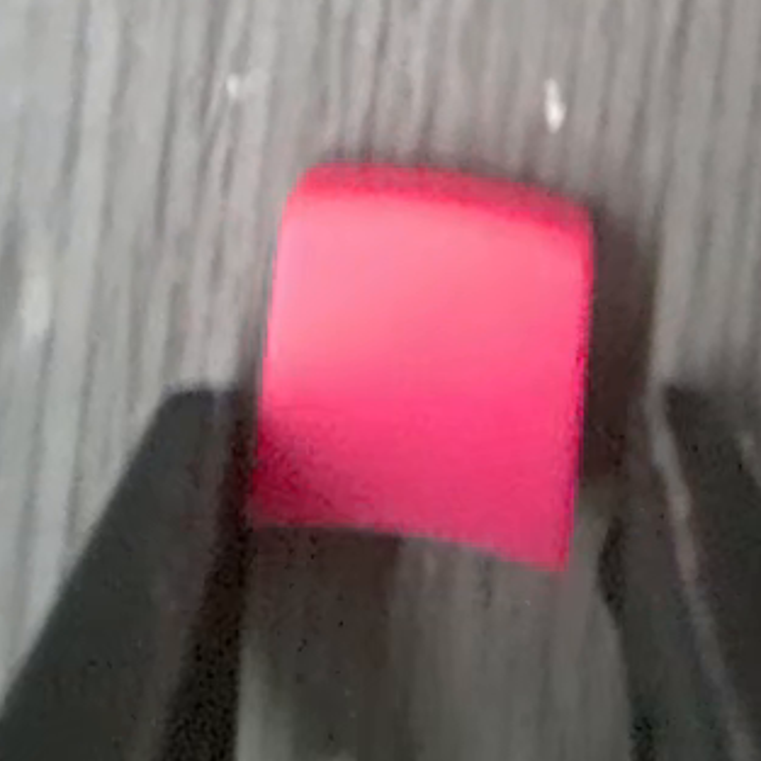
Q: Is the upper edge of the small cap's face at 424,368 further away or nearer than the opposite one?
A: Nearer.
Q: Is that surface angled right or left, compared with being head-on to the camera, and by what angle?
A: Left by 7 degrees.
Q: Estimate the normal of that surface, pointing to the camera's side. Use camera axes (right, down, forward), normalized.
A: (-0.14, 0.39, -0.91)
